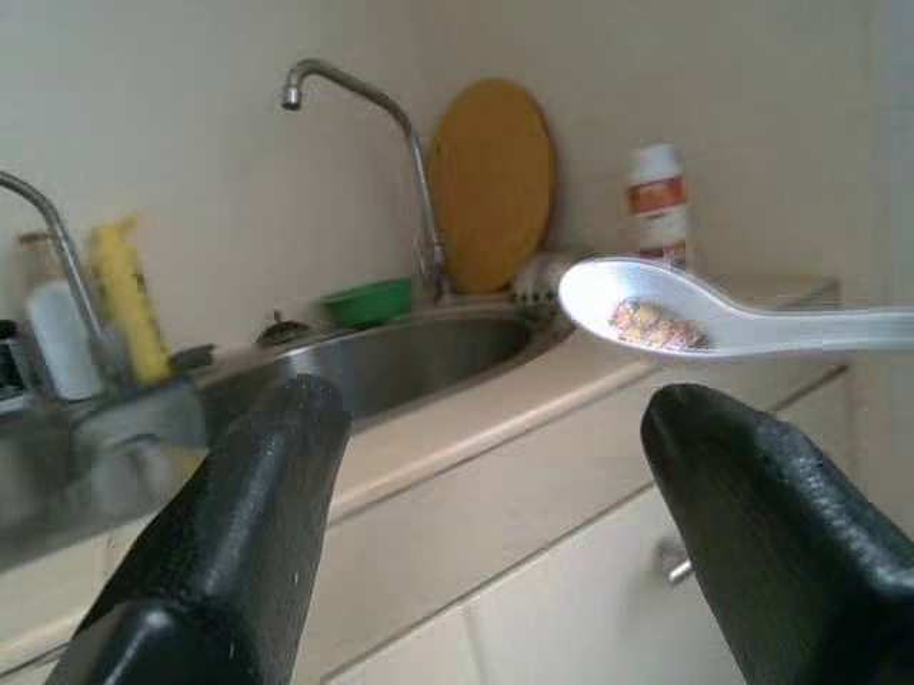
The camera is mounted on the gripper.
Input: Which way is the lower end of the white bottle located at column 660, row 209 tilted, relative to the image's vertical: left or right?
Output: right
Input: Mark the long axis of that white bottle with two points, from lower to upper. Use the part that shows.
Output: column 670, row 270 and column 650, row 146
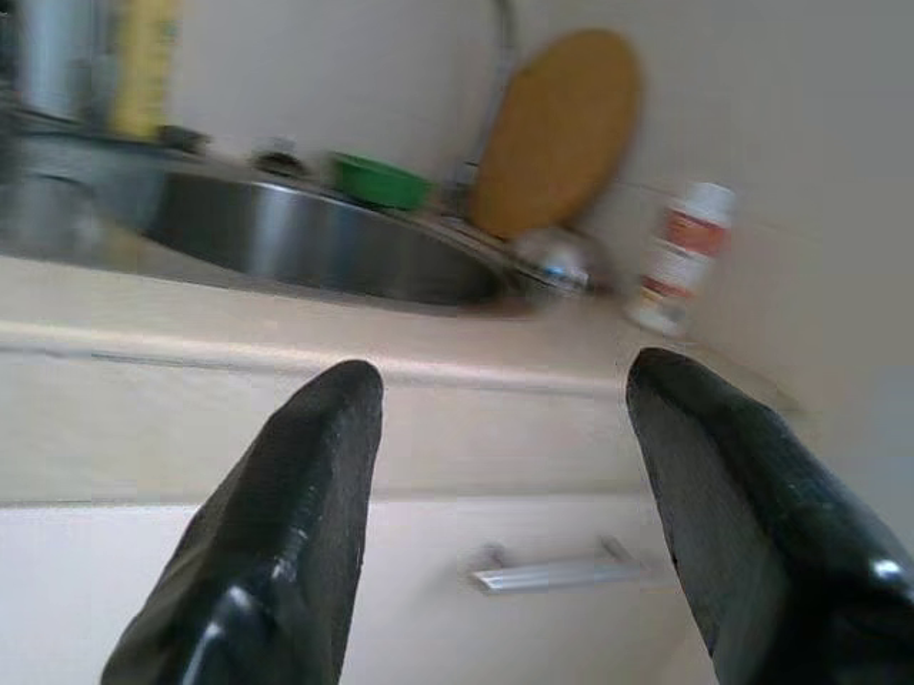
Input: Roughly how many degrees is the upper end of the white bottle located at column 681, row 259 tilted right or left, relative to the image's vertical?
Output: 24 deg right
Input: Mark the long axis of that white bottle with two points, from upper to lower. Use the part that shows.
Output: column 714, row 184 and column 650, row 328
